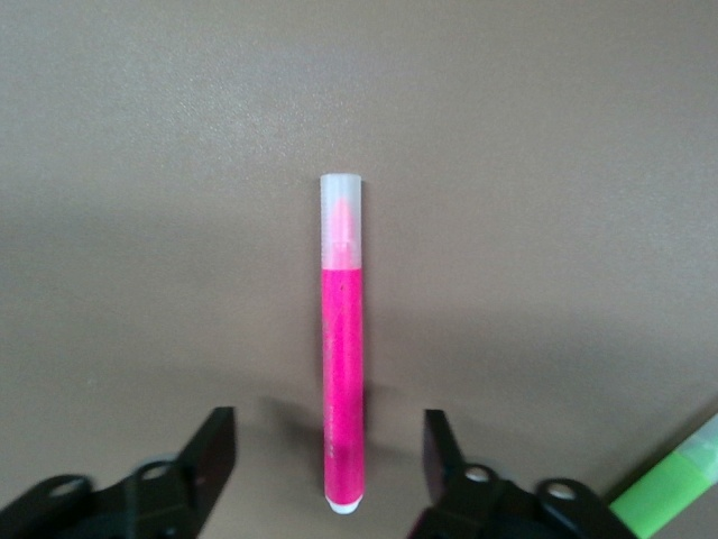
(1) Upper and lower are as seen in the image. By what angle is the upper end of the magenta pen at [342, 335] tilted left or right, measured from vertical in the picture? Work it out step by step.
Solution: Ends: upper [342, 174]; lower [342, 513]
Result: 0 degrees
